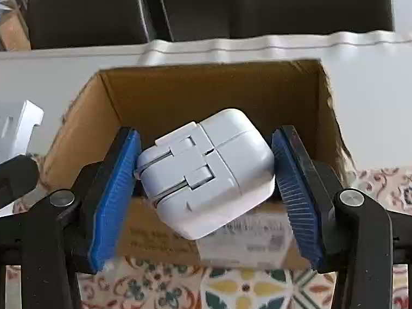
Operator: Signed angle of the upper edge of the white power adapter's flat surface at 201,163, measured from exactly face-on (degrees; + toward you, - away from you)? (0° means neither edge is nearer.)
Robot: -15
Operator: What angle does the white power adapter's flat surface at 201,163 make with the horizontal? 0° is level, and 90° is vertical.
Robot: 21°
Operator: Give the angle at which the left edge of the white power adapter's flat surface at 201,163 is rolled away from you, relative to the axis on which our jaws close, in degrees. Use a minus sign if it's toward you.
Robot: 9
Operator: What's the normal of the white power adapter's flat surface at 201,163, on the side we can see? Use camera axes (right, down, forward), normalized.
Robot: [-0.14, -0.29, -0.95]
